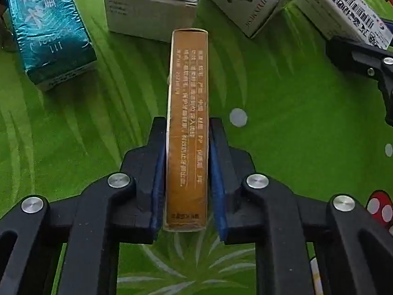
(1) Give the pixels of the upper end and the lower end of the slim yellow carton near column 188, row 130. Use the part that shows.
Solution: column 187, row 28 and column 188, row 231
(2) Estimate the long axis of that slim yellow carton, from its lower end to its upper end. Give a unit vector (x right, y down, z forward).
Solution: (-0.01, -0.99, 0.10)
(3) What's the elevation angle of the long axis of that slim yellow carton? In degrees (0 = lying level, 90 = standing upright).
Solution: 0°
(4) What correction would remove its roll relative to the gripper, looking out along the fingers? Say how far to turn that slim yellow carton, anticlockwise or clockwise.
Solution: 0°
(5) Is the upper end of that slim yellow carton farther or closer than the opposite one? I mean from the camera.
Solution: farther
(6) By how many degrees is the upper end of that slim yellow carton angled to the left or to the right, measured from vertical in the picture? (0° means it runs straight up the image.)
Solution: 0°
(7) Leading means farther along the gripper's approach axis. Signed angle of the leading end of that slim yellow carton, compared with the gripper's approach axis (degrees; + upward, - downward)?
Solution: 49
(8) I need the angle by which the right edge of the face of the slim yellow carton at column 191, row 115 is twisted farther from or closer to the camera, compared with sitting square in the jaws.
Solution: 0°
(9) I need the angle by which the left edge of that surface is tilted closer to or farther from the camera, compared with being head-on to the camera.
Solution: 2° closer
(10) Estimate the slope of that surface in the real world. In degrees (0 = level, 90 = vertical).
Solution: 12°
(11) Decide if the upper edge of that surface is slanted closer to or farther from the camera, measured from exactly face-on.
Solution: farther
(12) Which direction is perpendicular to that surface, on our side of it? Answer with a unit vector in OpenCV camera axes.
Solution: (0.06, -0.11, -0.99)
